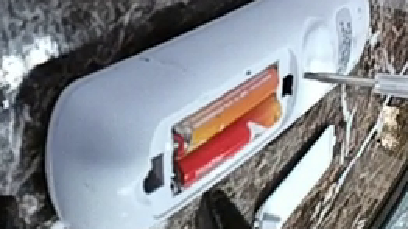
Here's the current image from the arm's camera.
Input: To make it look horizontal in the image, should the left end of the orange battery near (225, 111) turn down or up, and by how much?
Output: Turn it up by 34°.
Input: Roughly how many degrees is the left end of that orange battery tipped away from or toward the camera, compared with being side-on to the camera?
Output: Toward the camera by 43°.
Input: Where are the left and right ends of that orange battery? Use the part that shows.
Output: (170, 146) and (280, 73)
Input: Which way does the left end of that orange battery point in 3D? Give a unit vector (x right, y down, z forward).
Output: x=-0.64, y=0.41, z=-0.65
